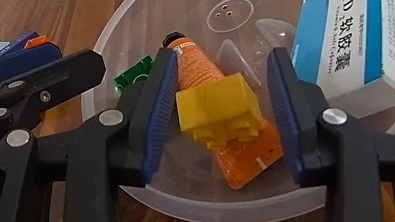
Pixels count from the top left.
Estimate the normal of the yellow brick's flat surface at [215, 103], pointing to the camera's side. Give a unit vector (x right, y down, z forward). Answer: (-0.19, -0.38, -0.91)
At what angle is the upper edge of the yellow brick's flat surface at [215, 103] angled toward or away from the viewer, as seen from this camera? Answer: 24 degrees away.
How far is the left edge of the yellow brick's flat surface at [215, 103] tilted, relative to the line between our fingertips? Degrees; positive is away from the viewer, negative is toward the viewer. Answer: 8
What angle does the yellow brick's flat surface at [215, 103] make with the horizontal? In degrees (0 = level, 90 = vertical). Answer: 16 degrees.
